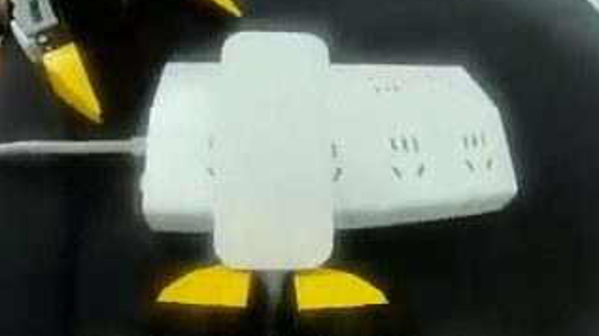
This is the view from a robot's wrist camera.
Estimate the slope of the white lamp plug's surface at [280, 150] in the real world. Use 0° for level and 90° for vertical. 29°
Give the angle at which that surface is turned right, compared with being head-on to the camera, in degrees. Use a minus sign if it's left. 0
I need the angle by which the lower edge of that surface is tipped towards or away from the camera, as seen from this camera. 6° towards the camera
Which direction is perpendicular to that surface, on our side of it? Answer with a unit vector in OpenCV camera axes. x=0.04, y=-0.06, z=-1.00
